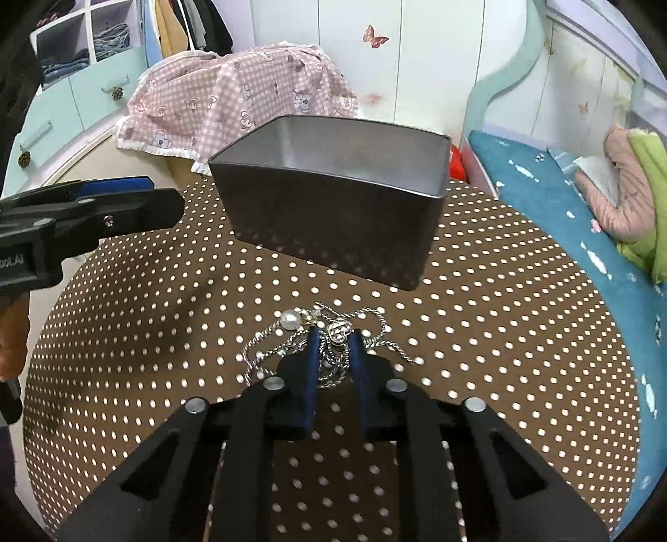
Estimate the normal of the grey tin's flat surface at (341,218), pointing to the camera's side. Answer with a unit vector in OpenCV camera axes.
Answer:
x=-0.39, y=0.72, z=-0.57
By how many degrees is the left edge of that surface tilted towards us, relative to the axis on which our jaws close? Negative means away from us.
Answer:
-23
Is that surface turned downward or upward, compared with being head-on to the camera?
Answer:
down
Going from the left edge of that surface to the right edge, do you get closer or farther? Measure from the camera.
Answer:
closer
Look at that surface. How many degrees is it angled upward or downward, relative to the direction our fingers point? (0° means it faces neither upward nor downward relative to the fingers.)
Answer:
37° down
